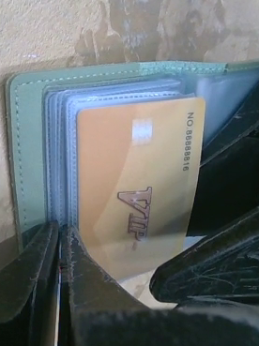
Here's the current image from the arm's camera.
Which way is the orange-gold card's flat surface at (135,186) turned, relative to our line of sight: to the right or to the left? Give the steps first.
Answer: Normal (right, down, forward): [0.43, 0.41, -0.80]
Result: Right.
